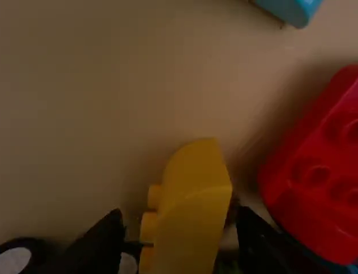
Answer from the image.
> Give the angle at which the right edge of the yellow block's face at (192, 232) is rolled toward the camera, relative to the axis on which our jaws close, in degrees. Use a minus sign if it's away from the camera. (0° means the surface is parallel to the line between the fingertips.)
2
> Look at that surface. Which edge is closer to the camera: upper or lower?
The upper edge
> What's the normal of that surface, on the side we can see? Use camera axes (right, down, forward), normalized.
[-0.04, 0.41, -0.91]
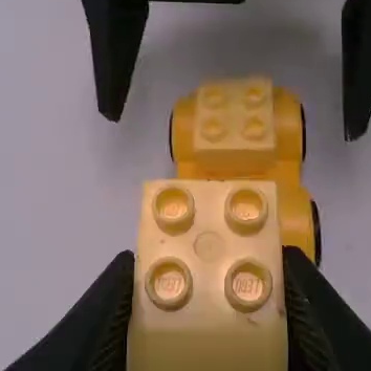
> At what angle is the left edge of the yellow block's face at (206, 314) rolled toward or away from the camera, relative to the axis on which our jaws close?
Away from the camera by 3°
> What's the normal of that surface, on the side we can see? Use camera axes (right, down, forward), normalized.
[-0.10, -0.36, -0.93]
